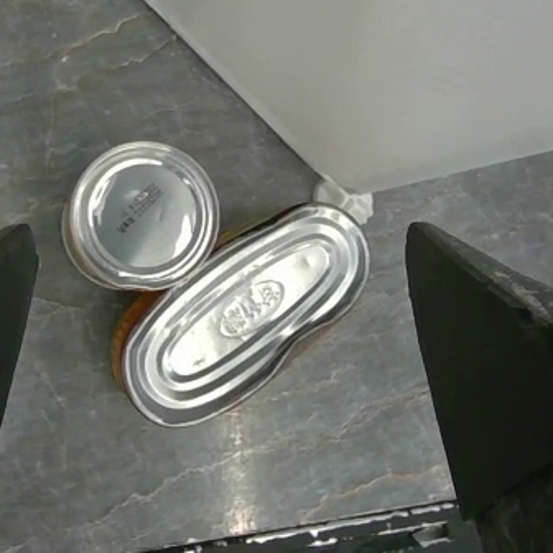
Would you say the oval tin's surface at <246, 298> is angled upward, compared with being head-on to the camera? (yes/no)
No

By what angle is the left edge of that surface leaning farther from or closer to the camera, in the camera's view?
Closer to the camera by 23°

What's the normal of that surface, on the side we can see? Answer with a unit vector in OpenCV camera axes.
x=0.42, y=0.16, z=-0.89

